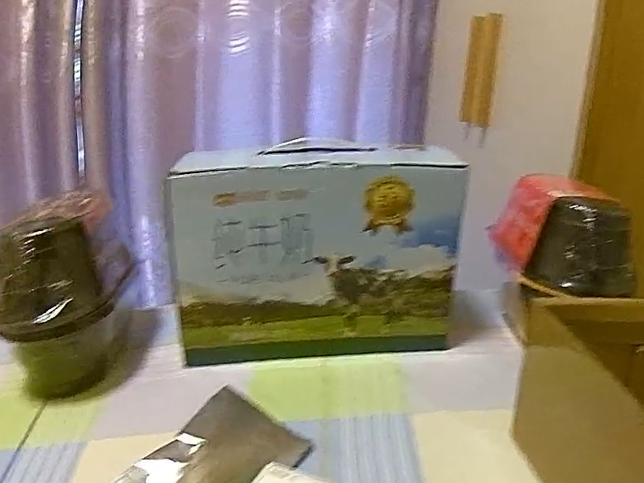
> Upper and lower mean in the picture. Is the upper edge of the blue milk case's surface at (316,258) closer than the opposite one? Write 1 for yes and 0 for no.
1
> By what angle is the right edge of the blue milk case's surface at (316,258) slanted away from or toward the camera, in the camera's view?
away by 4 degrees
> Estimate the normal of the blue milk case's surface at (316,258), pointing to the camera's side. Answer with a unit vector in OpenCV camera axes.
[0.07, 0.29, -0.95]
